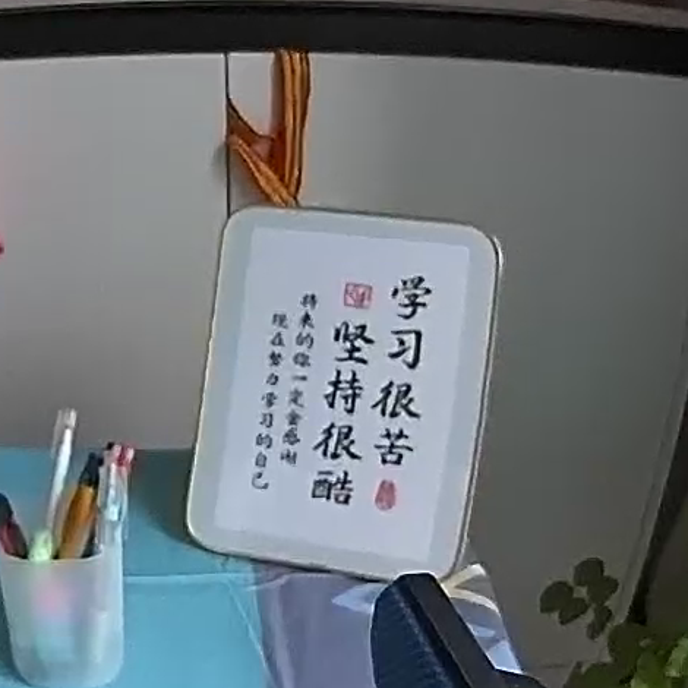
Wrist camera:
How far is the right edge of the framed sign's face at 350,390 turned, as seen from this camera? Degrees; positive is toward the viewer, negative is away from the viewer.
7
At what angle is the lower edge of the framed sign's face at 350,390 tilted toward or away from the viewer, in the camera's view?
1° toward.
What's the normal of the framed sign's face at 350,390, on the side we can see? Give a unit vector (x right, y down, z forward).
(-0.13, -0.06, -0.99)
